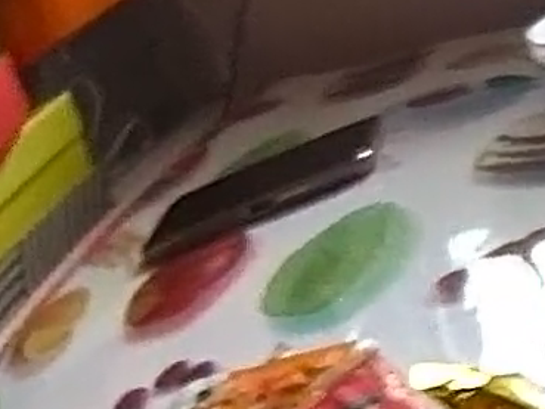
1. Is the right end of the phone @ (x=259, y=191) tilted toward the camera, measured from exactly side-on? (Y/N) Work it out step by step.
Ends: right (x=384, y=140); left (x=138, y=247)
Axis, left to right (right, down, forward): (0.89, -0.32, -0.33)
Result: Y
